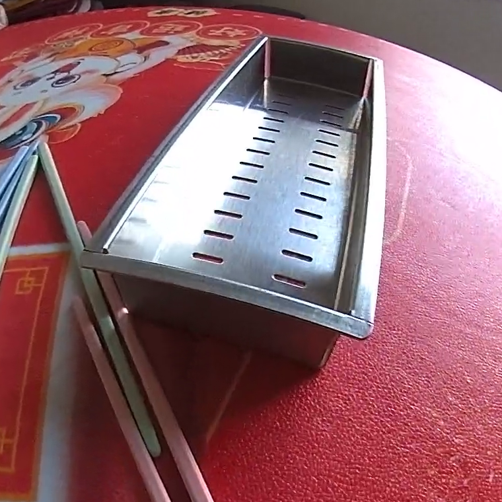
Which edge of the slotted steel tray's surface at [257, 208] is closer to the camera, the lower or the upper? Lower
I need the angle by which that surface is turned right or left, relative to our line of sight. 7 degrees right
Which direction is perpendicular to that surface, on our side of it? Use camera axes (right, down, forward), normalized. [0.07, -0.68, -0.73]
